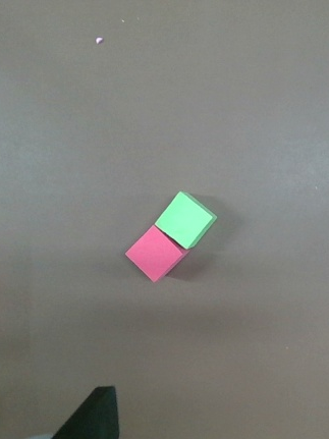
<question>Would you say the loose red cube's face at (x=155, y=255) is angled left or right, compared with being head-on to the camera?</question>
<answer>left</answer>
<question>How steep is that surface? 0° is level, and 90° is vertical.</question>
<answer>0 degrees</answer>
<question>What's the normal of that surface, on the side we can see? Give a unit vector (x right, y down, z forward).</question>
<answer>(-0.26, 0.04, -0.96)</answer>
